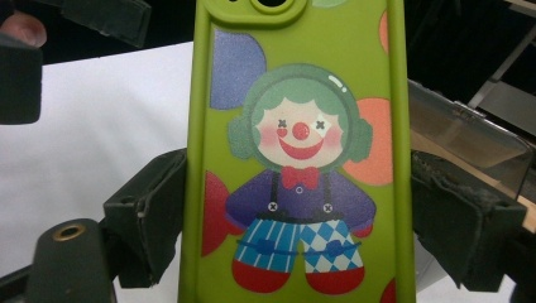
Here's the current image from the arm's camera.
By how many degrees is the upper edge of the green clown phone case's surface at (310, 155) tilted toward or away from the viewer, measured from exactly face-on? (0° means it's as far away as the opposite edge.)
away by 6 degrees

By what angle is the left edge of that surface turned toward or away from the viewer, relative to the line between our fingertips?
away by 3 degrees

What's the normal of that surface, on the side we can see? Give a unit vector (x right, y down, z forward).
(-0.05, -0.11, -0.99)

